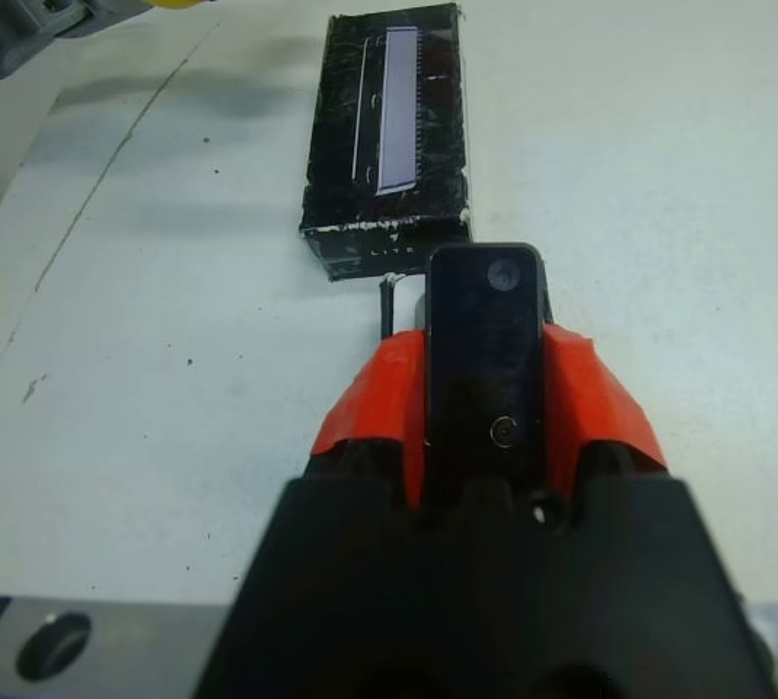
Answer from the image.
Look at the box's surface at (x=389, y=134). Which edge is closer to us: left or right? Right.
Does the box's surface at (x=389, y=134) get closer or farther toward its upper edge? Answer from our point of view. Farther.
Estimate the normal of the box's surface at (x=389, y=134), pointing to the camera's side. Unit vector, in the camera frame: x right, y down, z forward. (-0.25, -0.44, -0.86)
